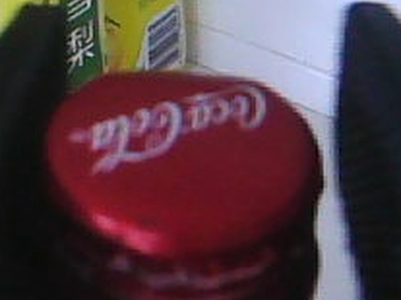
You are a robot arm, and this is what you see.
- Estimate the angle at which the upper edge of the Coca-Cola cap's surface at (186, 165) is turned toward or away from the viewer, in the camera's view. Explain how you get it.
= Normal (right, down, forward): (0.06, -0.68, -0.73)
Result: Away by 42°.
